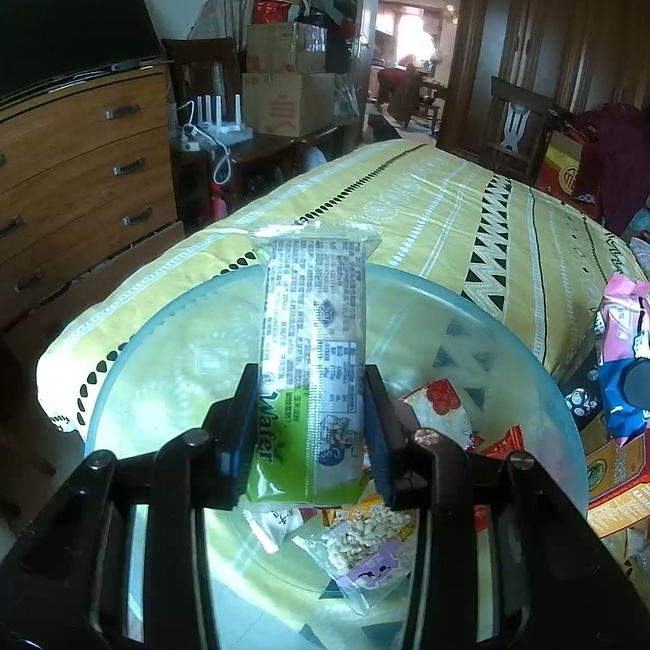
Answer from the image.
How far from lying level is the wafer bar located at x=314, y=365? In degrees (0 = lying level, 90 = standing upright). 29 degrees.
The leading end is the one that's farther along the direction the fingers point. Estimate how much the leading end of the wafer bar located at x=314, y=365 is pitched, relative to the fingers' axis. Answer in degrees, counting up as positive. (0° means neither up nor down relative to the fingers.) 58
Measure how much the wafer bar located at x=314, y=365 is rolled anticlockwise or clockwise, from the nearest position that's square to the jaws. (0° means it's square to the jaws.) Clockwise by 4 degrees.
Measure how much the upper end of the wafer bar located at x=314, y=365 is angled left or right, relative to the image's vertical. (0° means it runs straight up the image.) Right by 3 degrees.
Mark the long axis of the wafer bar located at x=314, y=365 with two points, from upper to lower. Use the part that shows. x=321, y=223 and x=305, y=506
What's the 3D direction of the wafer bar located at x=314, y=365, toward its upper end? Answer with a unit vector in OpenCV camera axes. x=0.04, y=-0.98, z=0.21
